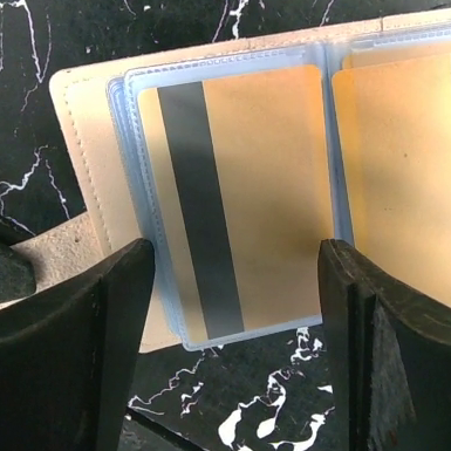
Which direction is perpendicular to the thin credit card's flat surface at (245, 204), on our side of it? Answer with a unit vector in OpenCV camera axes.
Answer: [0.00, 0.42, -0.91]
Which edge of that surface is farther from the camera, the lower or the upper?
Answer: The lower edge.
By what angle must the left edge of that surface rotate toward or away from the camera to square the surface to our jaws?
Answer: Turn it away from the camera by 2°.
